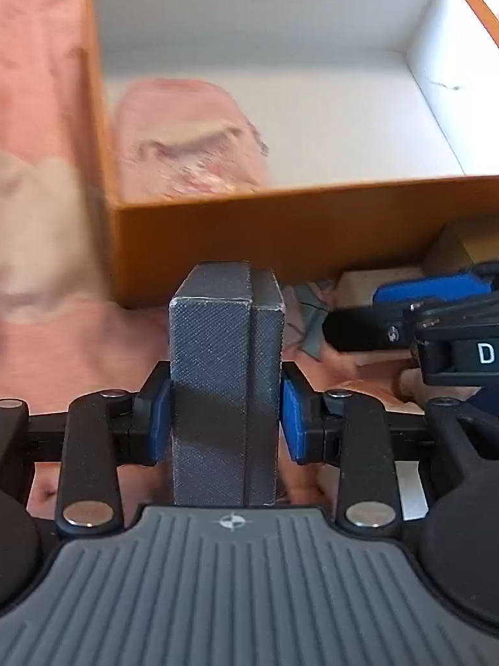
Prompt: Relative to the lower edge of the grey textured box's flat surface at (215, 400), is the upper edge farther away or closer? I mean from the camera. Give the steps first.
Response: Normal (right, down, forward): x=-0.03, y=0.25, z=-0.97
Result: closer

